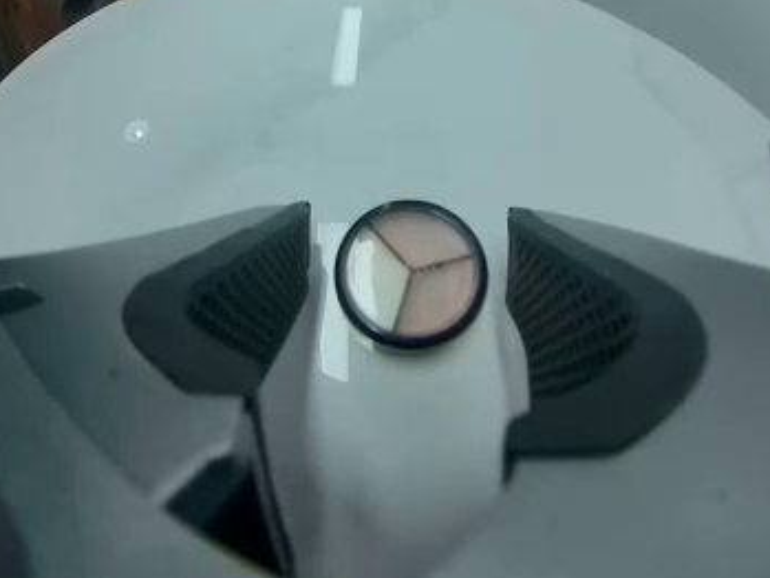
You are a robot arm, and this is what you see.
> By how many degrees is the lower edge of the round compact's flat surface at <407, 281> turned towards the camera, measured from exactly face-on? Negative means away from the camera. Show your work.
Normal (right, down, forward): [-0.02, -0.04, -1.00]
Result: 3
